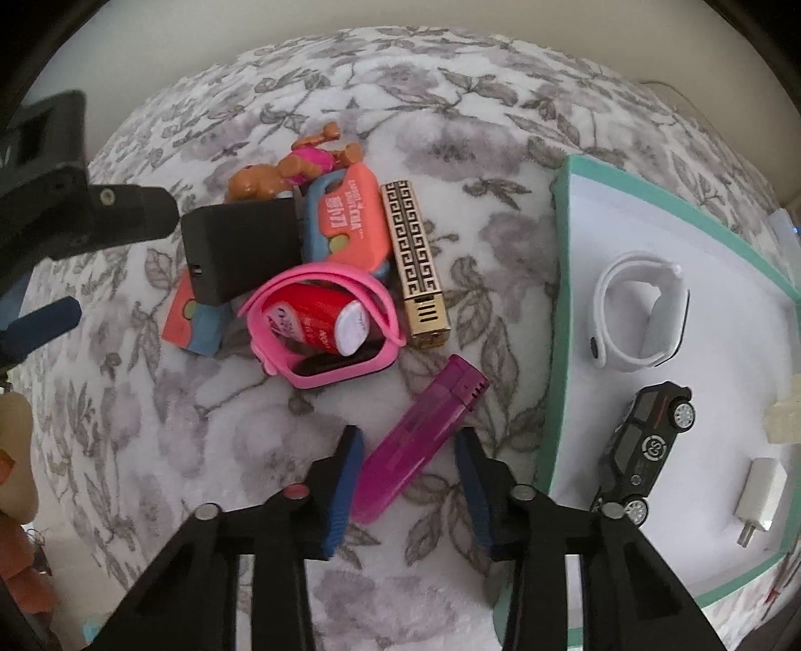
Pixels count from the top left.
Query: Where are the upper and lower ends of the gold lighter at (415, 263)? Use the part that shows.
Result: (394, 181) and (434, 347)
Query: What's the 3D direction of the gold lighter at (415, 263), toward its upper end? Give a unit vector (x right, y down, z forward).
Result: [-0.19, -0.93, 0.31]
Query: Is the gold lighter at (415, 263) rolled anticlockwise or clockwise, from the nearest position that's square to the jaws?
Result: Anticlockwise.
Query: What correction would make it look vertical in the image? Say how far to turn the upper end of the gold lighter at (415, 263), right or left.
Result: Turn it 14 degrees right.
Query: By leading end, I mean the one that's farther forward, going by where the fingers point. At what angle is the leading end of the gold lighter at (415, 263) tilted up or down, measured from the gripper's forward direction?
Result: 62 degrees up.
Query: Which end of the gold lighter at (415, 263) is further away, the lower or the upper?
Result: Upper.
